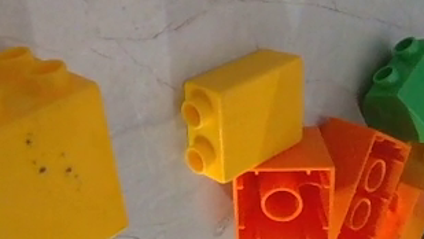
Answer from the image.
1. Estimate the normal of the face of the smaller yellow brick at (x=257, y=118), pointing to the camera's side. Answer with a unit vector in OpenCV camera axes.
[0.71, 0.28, -0.65]
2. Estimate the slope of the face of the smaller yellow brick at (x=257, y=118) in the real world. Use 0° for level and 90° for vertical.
0 degrees
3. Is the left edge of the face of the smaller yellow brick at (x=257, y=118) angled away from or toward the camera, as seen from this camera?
toward
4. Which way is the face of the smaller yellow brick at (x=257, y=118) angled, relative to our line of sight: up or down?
down
